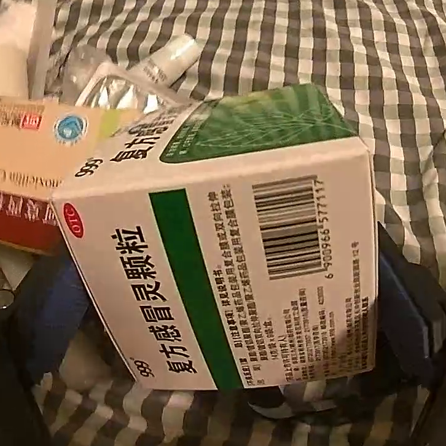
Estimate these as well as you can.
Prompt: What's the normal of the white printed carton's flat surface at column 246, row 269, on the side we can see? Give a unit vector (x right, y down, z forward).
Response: (-0.07, 0.50, -0.87)

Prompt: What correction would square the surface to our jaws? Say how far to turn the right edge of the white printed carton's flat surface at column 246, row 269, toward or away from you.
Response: turn it 3 degrees away from me

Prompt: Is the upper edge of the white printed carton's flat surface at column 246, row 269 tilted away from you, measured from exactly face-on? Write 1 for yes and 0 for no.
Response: 0

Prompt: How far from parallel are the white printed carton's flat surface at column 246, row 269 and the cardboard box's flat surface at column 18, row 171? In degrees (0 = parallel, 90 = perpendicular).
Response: 41 degrees

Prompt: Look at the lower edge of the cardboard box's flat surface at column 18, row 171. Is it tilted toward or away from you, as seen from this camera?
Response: toward

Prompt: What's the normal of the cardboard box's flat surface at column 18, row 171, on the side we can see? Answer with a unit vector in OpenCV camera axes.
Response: (0.00, -0.18, -0.98)

